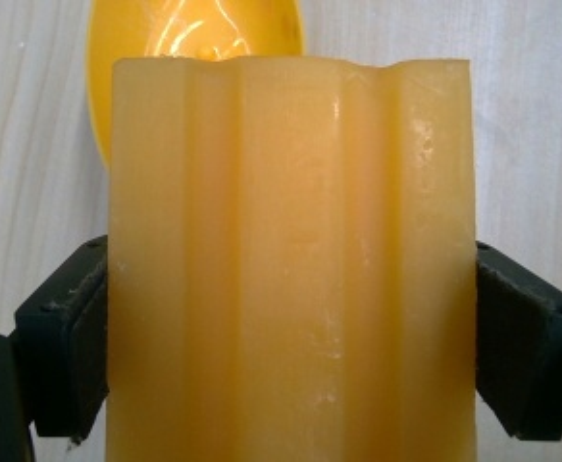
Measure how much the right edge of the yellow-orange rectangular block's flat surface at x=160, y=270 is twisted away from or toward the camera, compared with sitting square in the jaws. 0°.
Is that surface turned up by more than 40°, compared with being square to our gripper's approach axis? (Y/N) N
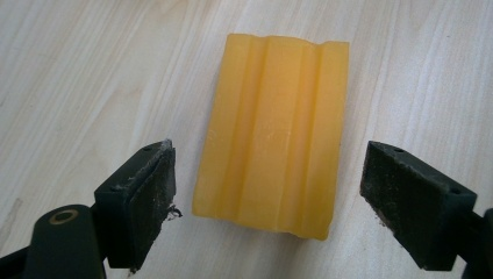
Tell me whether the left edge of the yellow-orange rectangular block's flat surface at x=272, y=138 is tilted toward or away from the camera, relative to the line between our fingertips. Away.
